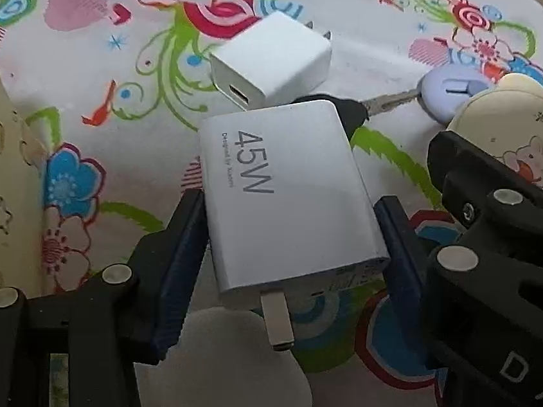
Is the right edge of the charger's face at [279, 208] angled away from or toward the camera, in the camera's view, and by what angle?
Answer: Toward the camera by 3 degrees
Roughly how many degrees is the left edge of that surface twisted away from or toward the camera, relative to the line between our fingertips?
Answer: Away from the camera by 2 degrees
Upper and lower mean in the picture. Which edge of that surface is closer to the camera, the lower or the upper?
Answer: The lower edge
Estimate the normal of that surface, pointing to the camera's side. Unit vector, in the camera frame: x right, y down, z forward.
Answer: x=-0.06, y=-0.43, z=-0.90
